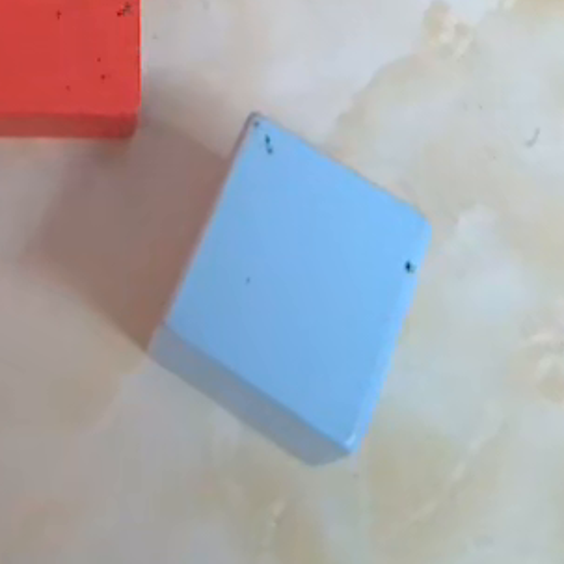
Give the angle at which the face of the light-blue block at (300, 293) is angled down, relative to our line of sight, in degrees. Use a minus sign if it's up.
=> -7
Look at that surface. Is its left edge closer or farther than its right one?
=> closer
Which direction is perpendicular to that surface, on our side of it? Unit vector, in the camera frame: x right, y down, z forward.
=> (0.15, -0.12, -0.98)
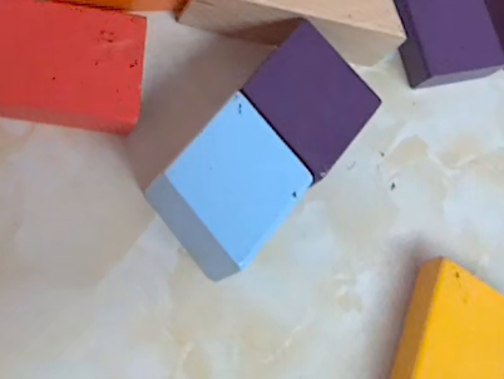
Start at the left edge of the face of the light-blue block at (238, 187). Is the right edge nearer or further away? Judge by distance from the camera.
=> further away
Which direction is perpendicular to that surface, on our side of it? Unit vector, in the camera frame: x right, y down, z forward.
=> (0.29, -0.17, -0.94)
